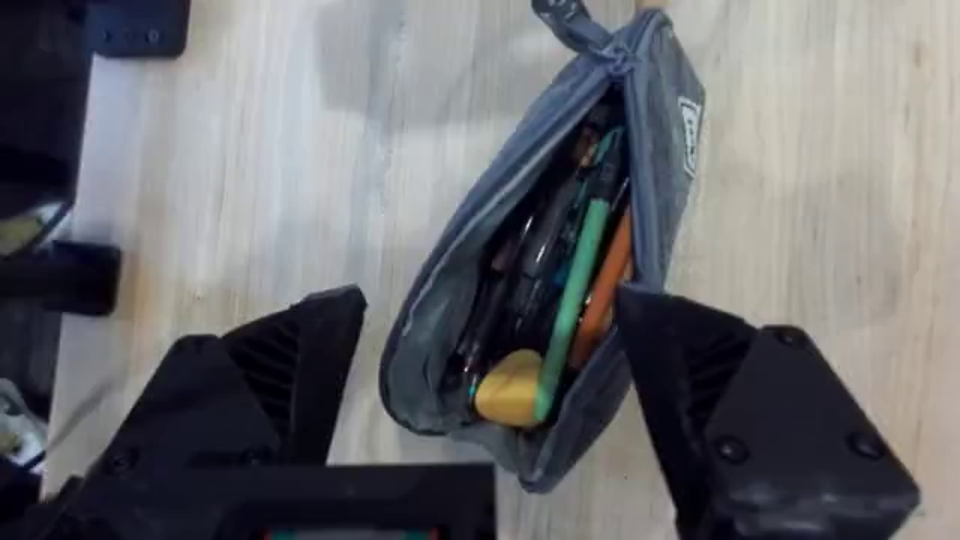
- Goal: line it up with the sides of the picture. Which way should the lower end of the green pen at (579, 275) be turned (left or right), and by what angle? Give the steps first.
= Ends: lower (538, 420); upper (621, 128)
Result: Turn it right by 16 degrees
